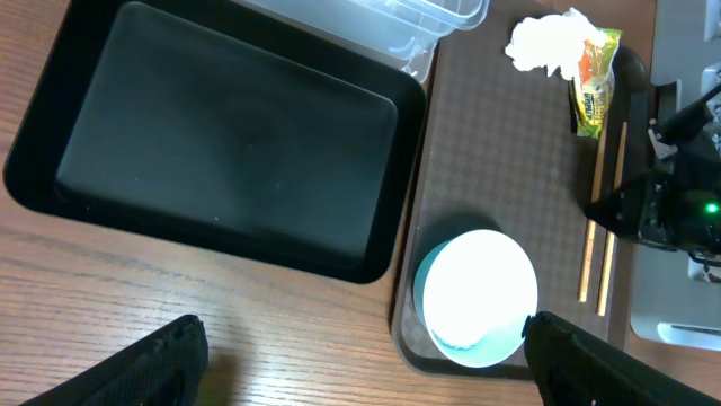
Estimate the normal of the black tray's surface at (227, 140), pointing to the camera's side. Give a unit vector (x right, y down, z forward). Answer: [0.31, -0.06, -0.95]
